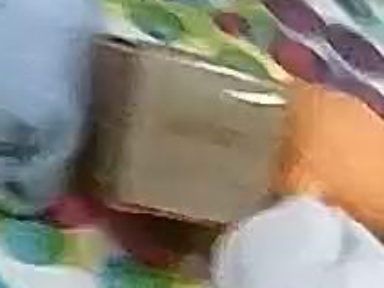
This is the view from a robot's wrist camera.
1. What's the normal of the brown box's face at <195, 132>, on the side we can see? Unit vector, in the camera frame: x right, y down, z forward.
x=0.36, y=-0.01, z=-0.93
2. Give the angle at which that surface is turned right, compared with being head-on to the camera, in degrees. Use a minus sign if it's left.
21
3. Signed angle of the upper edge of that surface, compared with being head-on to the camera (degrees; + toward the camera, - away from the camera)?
-1
